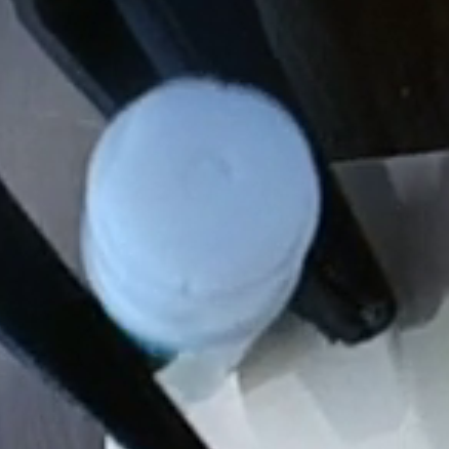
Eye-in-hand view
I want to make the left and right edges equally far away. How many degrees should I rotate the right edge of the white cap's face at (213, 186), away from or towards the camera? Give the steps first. Normal (right, down, forward): (0.01, -0.22, -0.98)
Result: 0 degrees
